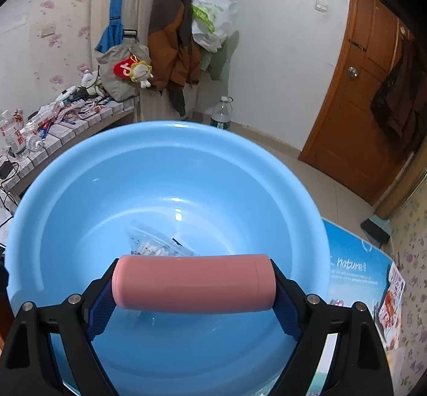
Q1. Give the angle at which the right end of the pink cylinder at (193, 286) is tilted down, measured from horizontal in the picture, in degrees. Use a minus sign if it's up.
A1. 1

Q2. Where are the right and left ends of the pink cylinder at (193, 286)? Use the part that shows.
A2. (275, 282) and (111, 279)

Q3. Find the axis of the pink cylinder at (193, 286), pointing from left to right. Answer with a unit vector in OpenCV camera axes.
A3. (1.00, 0.00, 0.06)

